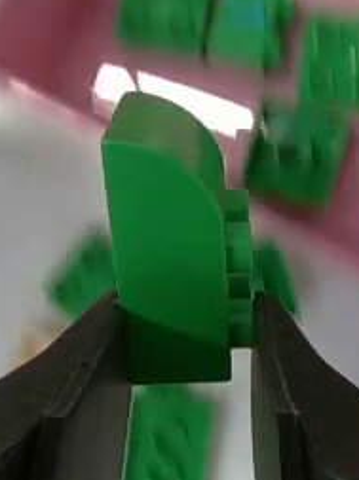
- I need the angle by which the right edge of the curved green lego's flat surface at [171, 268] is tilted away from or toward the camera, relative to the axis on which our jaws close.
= 1° toward the camera
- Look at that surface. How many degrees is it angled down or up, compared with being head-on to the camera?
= 28° down
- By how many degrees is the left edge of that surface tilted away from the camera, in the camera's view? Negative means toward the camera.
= 5
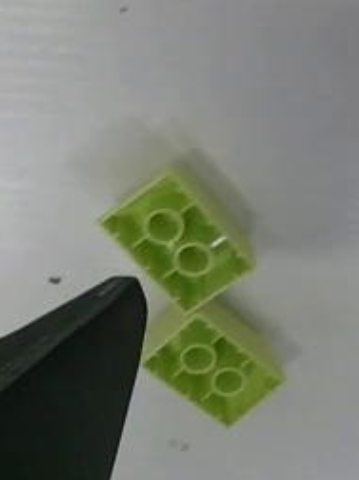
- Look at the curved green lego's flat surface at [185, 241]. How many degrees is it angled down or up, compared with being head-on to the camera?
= 21° down
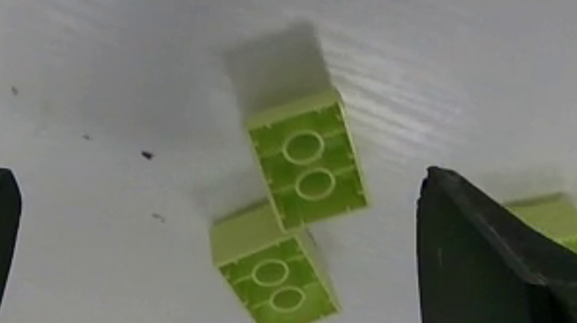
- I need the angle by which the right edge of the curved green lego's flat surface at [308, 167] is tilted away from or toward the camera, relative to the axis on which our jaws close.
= 7° away from the camera
